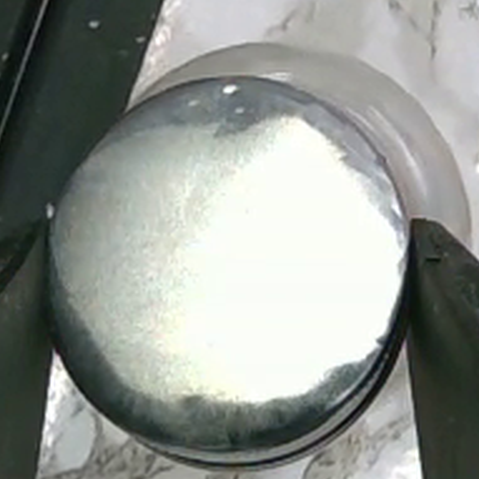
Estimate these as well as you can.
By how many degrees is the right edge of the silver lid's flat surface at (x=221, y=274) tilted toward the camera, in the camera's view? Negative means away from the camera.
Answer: 6
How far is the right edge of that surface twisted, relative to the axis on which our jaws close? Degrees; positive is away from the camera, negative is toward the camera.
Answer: -3
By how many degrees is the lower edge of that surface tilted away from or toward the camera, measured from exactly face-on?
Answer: Toward by 8 degrees
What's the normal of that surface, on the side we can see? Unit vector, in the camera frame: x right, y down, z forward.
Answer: x=-0.09, y=-0.17, z=-0.98
